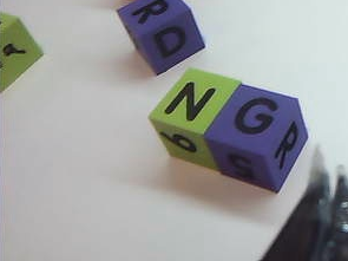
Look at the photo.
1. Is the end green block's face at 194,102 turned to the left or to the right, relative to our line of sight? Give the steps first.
Normal (right, down, forward): [-0.32, -0.59, -0.74]
Result: left
